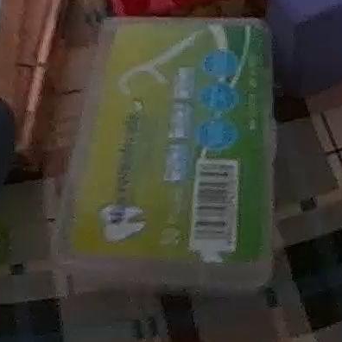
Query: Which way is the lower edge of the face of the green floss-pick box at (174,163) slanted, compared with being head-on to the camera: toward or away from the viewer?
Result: Toward
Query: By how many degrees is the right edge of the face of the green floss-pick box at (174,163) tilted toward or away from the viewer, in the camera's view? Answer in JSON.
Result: {"direction": "toward", "degrees": 5}
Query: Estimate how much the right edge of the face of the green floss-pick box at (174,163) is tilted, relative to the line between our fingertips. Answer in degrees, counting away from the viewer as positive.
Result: -4
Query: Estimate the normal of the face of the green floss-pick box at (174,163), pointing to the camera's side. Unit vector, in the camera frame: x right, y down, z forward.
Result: (-0.09, -0.42, -0.90)
